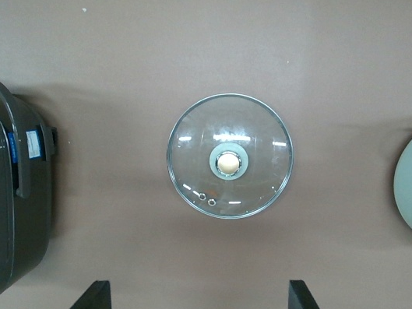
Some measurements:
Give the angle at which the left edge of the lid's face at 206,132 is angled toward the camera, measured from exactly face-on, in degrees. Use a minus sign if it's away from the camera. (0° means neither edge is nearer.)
-5

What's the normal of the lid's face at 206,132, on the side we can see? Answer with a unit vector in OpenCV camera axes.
(-0.09, 0.12, -0.99)

